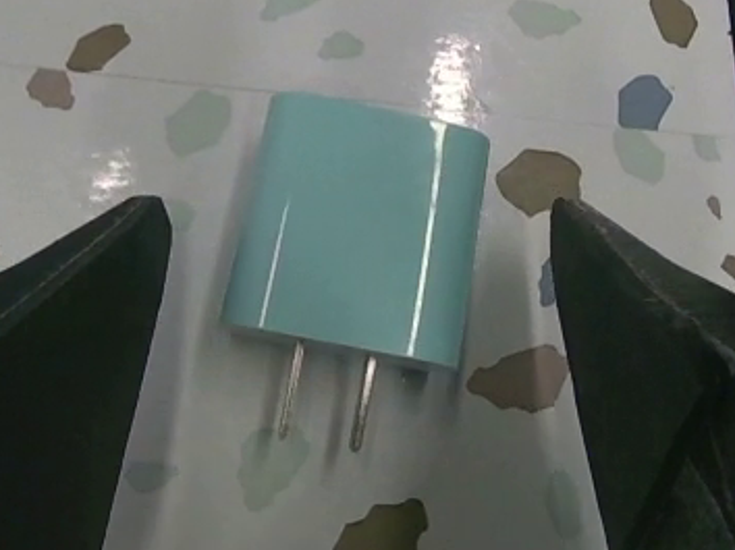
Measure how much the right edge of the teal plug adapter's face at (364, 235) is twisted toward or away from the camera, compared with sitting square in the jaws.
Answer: Away by 12°
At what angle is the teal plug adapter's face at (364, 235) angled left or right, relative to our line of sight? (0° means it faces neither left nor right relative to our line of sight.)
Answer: Right by 11°
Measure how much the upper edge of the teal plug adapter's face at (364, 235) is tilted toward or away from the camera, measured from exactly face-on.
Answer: Away by 9°
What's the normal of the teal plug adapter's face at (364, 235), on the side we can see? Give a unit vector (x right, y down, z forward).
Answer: x=0.19, y=-0.10, z=-0.98
